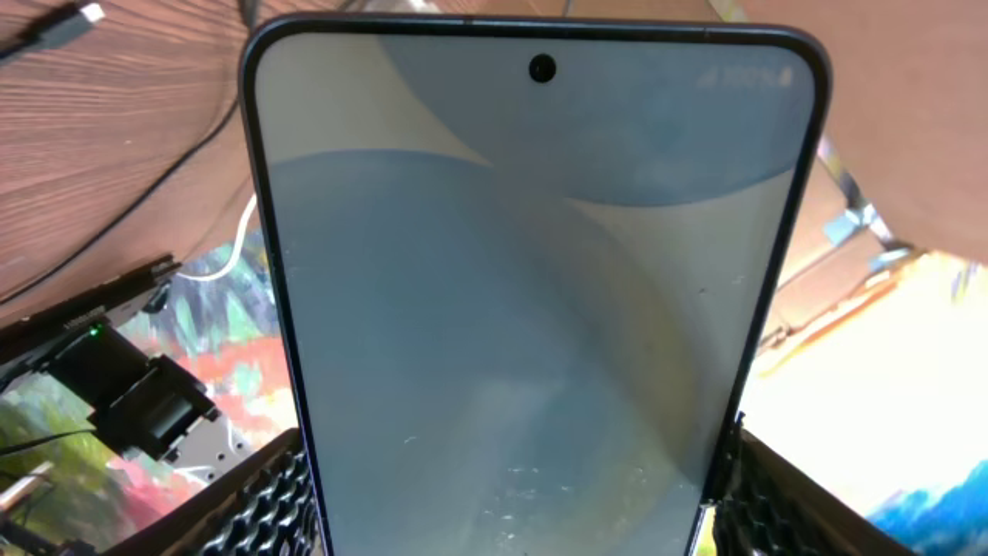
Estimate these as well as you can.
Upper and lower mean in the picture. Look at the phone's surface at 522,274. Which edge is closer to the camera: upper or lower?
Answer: The upper edge
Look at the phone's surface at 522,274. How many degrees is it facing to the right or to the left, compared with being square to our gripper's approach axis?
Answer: To the left by 1°
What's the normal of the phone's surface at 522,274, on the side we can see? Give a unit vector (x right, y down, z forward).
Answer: (-0.02, 0.40, -0.91)
